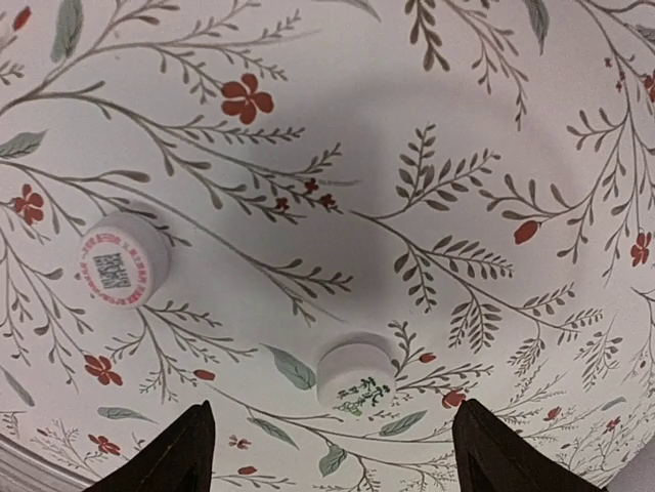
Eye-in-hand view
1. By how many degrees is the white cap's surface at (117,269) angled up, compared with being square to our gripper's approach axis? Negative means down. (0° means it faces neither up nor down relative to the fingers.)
5
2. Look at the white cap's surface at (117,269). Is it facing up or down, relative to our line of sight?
Down
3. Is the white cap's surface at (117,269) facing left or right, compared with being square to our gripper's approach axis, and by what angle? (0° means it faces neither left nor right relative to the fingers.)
Right by 5 deg
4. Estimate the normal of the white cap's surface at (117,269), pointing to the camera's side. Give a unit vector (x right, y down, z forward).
[0.08, 0.35, -0.93]
